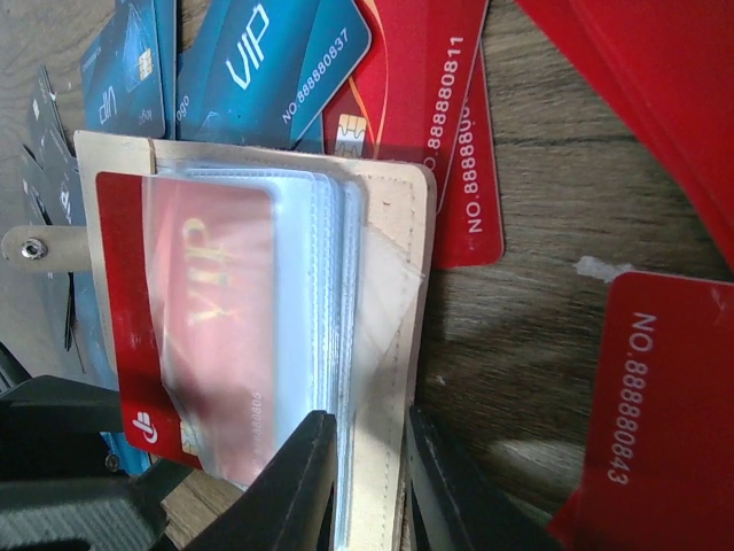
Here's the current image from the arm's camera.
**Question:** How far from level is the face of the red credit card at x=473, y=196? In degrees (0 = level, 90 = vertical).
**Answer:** 3°

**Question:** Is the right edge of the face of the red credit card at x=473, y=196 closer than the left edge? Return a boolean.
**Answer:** true

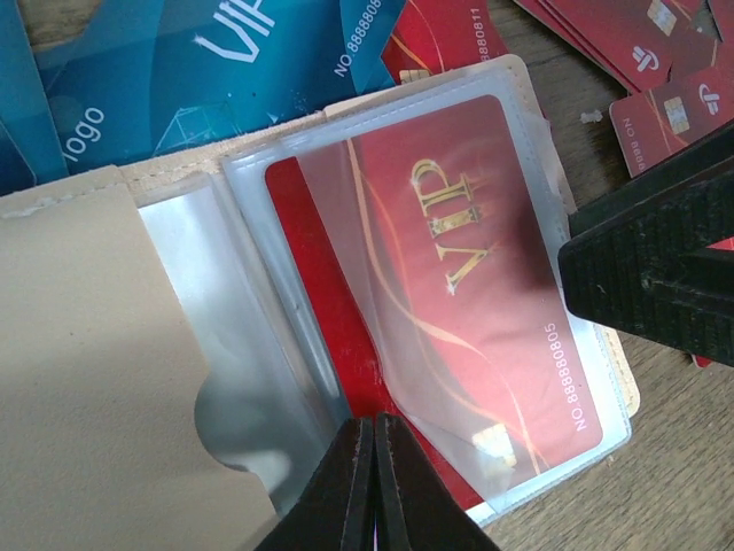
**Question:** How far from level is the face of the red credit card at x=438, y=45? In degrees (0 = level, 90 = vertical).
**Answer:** 1°

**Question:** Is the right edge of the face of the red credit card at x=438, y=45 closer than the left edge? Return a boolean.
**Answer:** false

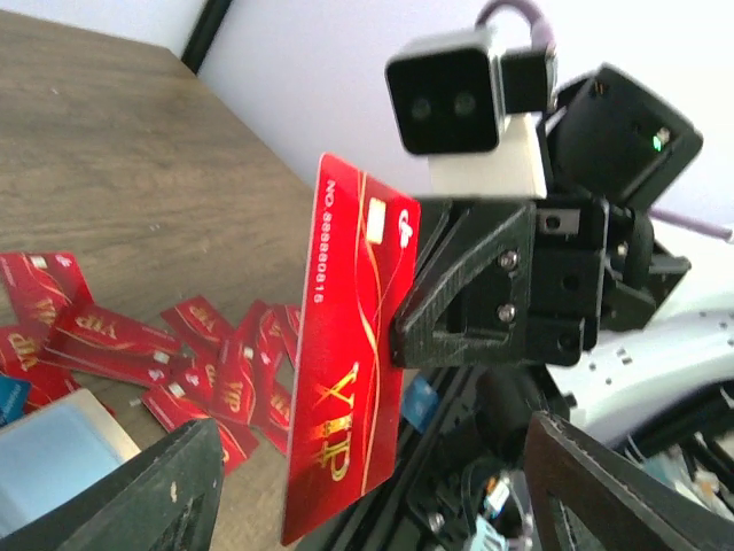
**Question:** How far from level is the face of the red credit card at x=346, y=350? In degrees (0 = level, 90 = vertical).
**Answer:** 47°

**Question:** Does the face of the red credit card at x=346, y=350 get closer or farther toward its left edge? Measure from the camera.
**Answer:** closer

